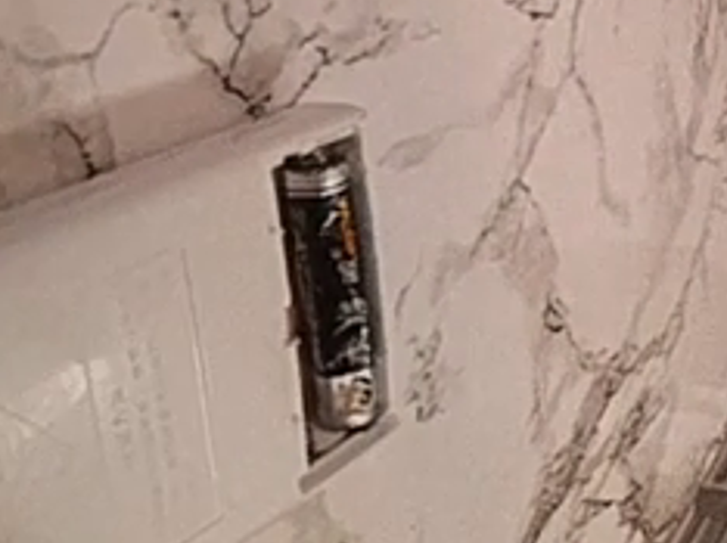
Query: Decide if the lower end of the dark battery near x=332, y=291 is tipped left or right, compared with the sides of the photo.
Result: Right.
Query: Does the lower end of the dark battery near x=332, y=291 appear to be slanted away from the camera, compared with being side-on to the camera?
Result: Yes.
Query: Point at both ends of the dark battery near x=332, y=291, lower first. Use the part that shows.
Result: x=349, y=430 and x=309, y=153
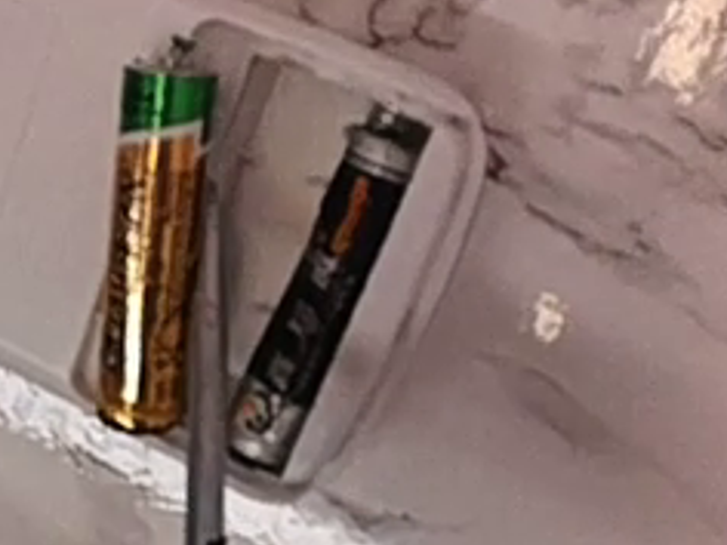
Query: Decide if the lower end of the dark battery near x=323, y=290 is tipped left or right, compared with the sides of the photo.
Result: Left.
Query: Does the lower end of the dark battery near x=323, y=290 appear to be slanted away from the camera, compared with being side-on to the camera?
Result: Yes.
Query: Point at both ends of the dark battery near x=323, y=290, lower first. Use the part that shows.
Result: x=243, y=463 and x=402, y=116
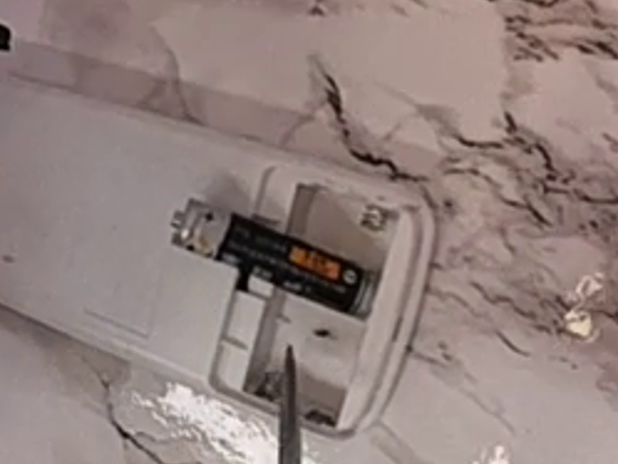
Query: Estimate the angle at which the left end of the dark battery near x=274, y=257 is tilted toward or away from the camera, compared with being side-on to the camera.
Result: 7 degrees toward the camera.
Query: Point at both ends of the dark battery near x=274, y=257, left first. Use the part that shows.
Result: x=175, y=216 and x=373, y=298
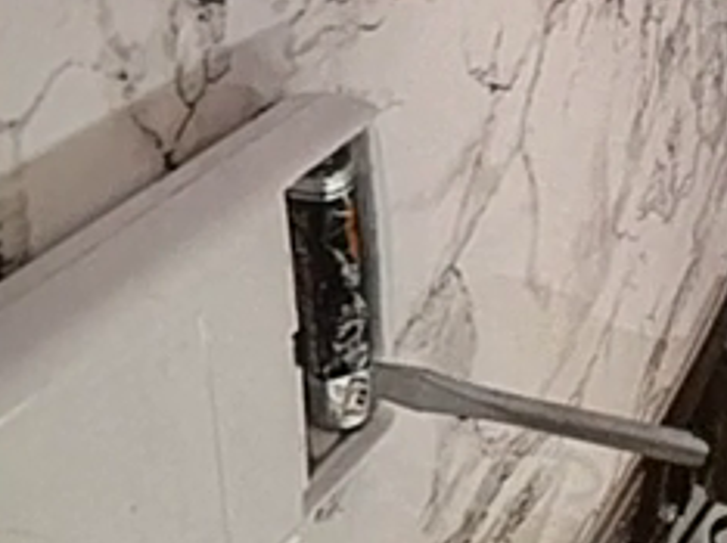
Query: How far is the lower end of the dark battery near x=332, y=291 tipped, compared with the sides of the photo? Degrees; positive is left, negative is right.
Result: -5
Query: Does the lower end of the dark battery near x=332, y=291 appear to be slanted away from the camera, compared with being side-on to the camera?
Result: Yes.
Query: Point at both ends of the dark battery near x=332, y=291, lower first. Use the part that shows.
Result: x=342, y=430 and x=316, y=152
